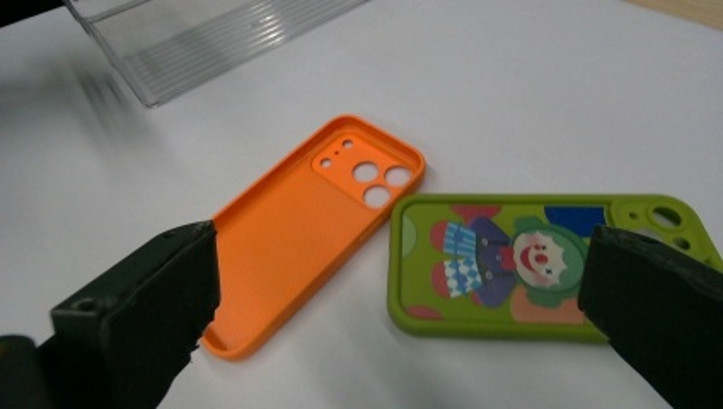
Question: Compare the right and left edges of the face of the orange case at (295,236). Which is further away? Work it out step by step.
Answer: Normal (right, down, forward): (-0.12, -0.56, -0.82)
Result: The left edge

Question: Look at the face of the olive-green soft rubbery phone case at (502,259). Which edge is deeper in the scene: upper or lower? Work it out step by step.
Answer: Normal (right, down, forward): (-0.12, -0.57, -0.82)
Result: The upper edge

